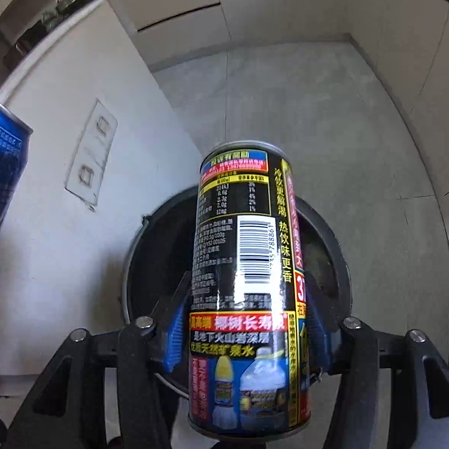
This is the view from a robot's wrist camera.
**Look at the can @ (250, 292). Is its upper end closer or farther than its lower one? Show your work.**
Ends: upper (242, 141); lower (258, 440)
Axis, lower to upper (right, down, forward): (0.00, -0.90, 0.43)
Result: farther

